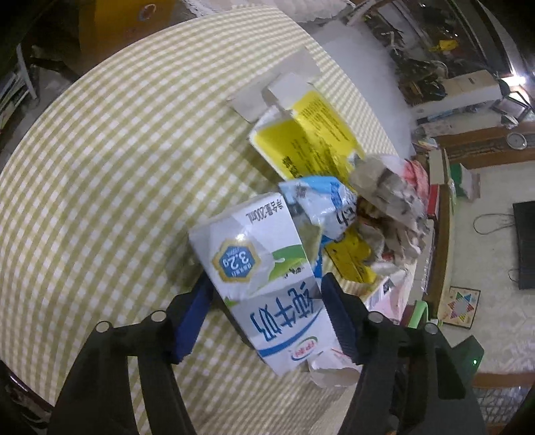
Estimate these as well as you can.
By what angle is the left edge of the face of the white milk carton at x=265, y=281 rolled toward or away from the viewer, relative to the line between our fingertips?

Toward by 16°.

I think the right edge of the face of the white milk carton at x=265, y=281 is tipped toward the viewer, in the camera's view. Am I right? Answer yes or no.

No.

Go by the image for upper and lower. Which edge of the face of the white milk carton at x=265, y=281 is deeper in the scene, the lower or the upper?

Lower.

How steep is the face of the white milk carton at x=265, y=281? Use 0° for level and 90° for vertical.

19°.

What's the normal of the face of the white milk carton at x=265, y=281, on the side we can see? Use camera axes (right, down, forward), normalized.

(0.28, 0.08, -0.96)

